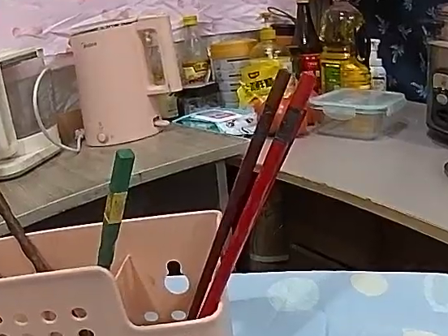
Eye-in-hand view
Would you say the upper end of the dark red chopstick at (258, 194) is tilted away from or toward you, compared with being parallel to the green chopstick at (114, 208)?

Away from me.

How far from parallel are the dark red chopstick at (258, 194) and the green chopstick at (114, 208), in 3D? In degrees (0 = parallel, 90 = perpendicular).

25°.

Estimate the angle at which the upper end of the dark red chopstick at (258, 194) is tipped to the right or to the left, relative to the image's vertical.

24° to the right.

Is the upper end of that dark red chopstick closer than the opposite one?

Yes.

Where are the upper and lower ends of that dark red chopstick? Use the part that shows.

(313, 73) and (204, 317)

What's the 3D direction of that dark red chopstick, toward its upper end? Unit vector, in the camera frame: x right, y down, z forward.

(0.38, -0.92, -0.14)

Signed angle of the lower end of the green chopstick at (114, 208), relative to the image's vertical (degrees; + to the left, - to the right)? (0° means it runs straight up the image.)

11

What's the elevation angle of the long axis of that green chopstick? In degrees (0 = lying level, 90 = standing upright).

60°.

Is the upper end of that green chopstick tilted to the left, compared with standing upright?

No.

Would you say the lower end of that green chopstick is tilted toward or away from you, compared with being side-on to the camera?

Away from me.

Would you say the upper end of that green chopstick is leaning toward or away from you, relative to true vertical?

Toward me.

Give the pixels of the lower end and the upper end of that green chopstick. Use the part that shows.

(103, 267) and (126, 148)

